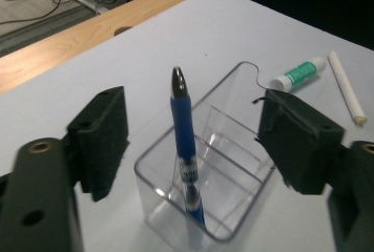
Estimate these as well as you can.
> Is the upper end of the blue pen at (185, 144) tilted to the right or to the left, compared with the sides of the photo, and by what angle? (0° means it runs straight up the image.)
Left by 7°
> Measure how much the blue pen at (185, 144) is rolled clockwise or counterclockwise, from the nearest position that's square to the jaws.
CCW by 7°
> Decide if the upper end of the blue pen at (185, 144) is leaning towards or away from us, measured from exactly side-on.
Towards
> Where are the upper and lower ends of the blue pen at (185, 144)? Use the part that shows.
(176, 67) and (195, 225)
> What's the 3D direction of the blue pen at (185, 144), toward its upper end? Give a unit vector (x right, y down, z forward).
(-0.11, -0.90, -0.41)
